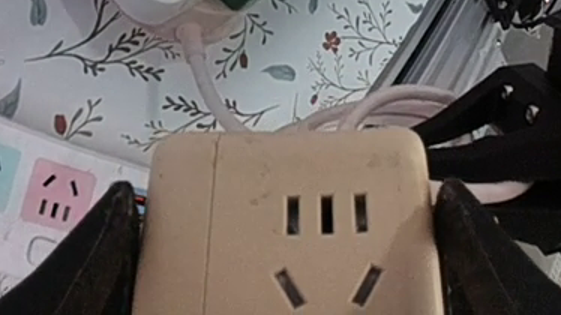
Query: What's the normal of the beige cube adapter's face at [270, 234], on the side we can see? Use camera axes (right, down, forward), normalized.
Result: [0.00, -0.23, -0.97]
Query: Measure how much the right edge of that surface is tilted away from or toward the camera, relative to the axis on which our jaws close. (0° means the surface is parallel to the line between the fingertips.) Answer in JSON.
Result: {"direction": "none", "degrees": 0}
